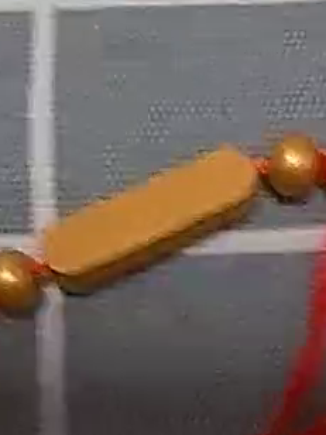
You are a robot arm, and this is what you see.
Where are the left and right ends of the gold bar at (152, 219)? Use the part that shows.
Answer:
(48, 270) and (257, 166)
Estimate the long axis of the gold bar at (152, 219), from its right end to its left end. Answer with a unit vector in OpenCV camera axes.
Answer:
x=-0.89, y=0.45, z=-0.05
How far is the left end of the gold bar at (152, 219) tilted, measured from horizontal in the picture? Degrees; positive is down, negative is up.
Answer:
27
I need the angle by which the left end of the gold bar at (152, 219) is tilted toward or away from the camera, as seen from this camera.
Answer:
2 degrees toward.
